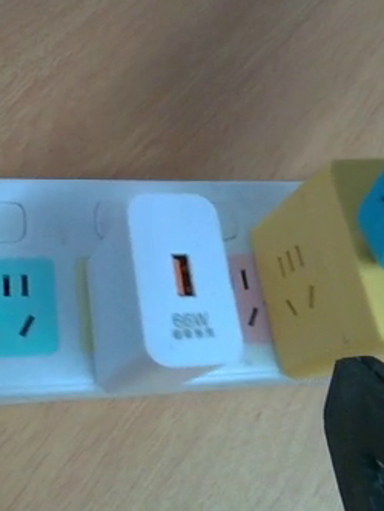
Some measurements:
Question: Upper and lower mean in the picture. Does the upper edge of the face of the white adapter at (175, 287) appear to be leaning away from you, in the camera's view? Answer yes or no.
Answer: yes

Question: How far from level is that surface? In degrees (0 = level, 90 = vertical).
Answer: 2°

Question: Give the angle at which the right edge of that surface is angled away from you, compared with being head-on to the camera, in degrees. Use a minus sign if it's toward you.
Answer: 19

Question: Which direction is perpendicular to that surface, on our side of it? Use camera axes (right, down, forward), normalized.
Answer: (0.33, -0.33, -0.89)

